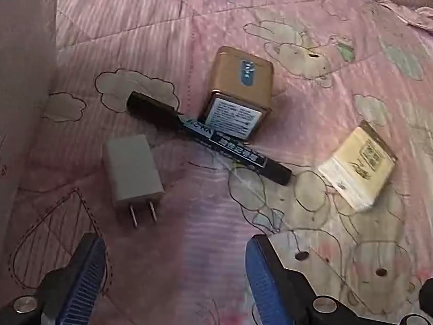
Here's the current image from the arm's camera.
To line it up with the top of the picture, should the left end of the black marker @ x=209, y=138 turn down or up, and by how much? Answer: Turn it down by 26°.
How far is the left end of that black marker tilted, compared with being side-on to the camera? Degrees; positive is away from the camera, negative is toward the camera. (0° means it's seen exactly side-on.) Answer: -4
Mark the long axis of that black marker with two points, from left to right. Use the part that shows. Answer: x=127, y=99 and x=290, y=178
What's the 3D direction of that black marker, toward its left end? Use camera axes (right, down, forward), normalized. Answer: x=-0.89, y=-0.43, z=-0.12
